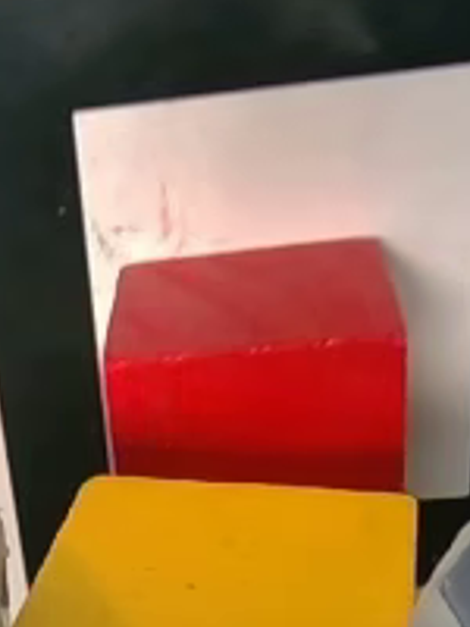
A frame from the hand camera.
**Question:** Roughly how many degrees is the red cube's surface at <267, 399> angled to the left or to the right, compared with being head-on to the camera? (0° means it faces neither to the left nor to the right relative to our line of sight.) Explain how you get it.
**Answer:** Normal (right, down, forward): (0.03, 0.32, -0.95)
Result: 3 degrees to the right

